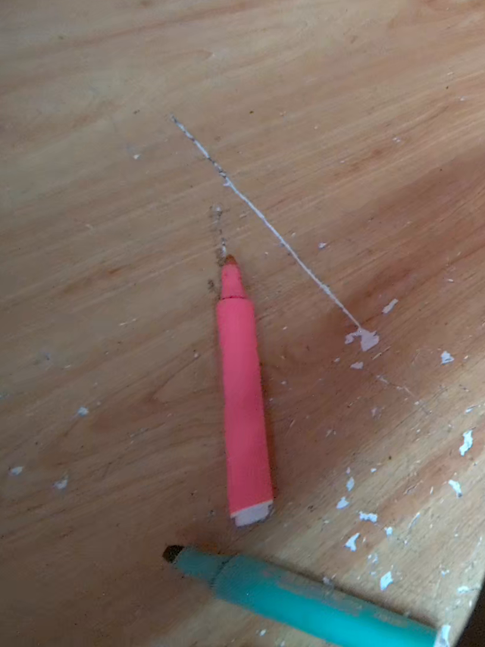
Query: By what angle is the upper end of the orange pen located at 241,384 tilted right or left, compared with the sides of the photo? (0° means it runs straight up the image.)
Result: Left by 4°
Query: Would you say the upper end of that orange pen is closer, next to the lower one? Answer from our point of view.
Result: No
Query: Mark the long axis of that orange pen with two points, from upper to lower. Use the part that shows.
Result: 231,255 and 252,523
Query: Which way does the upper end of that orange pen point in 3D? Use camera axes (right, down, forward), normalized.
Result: [-0.09, -0.93, 0.35]
